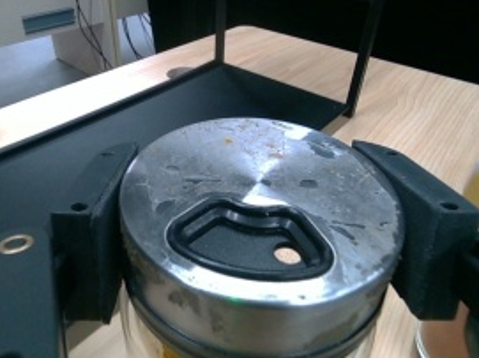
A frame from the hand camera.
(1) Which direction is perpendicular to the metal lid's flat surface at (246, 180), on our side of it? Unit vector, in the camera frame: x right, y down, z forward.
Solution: [0.07, -0.77, -0.63]
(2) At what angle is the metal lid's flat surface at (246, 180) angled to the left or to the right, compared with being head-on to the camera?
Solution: 7° right.
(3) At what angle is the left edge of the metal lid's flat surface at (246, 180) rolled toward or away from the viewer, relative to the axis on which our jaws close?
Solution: 1° toward.
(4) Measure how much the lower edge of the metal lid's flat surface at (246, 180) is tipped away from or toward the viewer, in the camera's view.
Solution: 51° toward.
